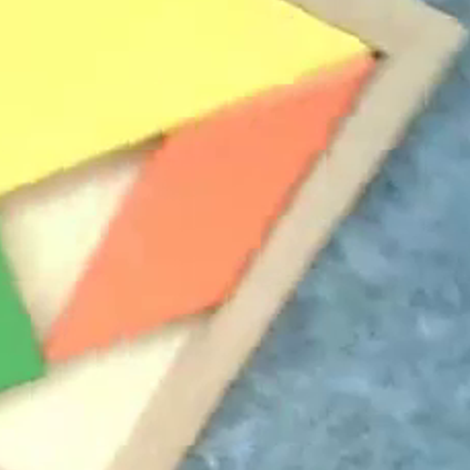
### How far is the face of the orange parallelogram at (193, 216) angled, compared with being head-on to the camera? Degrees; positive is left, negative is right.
-16

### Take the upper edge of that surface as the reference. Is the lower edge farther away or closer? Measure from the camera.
farther away

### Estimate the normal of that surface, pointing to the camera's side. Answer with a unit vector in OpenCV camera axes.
[0.31, 0.28, -0.91]

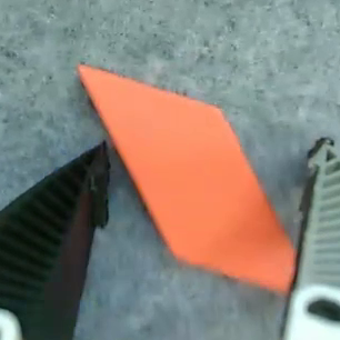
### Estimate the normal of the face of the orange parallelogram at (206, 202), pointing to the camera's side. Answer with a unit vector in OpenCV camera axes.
[0.13, 0.05, -0.99]

